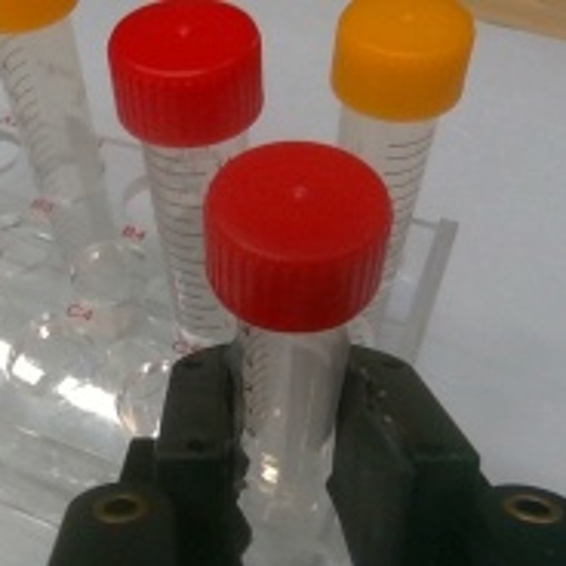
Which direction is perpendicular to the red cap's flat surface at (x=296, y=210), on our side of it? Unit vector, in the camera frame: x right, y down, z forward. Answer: (0.04, -0.64, -0.76)
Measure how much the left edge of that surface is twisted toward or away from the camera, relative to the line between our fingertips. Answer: Away from the camera by 2°
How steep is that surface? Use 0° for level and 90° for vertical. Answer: 1°
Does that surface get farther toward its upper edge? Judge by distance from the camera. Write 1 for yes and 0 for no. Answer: 1
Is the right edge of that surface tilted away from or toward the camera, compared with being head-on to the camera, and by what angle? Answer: Away from the camera by 5°
